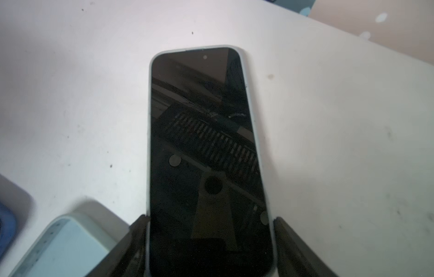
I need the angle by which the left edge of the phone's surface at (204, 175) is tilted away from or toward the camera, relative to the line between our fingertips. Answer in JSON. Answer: {"direction": "away", "degrees": 1}
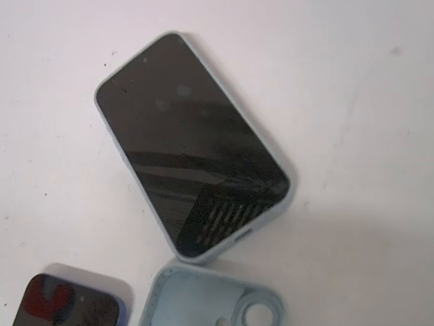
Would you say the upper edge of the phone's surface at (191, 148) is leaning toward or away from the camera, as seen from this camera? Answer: away
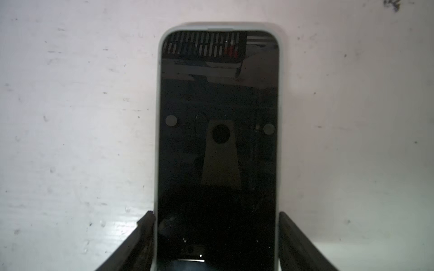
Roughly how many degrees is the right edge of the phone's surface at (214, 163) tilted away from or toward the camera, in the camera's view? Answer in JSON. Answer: {"direction": "toward", "degrees": 1}
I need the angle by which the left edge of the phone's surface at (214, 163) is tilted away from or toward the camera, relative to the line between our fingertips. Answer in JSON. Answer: {"direction": "away", "degrees": 1}
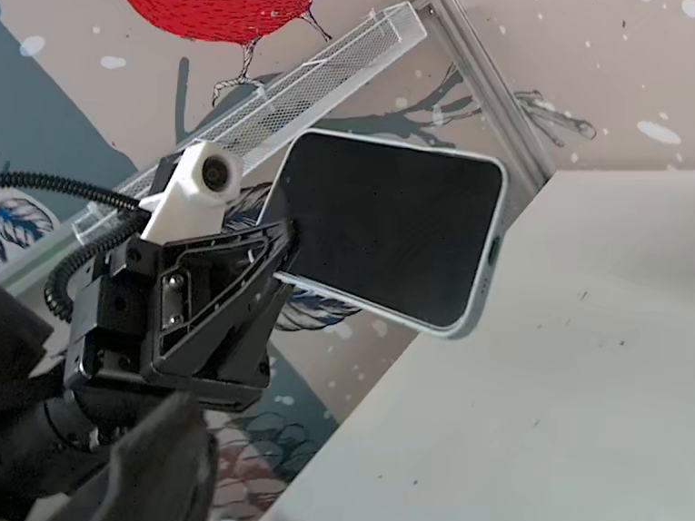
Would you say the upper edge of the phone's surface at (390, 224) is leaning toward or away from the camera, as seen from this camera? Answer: away
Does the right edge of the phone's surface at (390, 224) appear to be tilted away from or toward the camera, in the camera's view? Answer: toward
